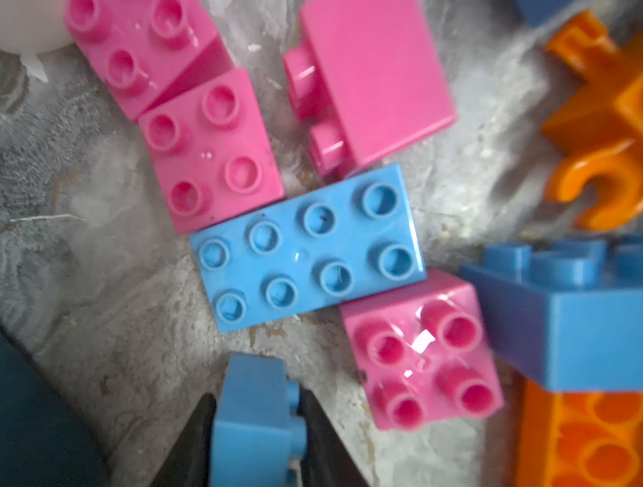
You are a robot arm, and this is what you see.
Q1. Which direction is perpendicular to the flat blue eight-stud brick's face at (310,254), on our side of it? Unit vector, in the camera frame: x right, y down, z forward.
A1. [0.07, 0.13, -0.99]

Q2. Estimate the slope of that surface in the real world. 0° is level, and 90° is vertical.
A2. 1°

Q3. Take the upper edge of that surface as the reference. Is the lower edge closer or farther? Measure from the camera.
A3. farther

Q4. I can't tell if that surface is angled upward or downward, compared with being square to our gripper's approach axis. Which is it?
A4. upward

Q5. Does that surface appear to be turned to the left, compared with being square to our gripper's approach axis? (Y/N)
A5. Y

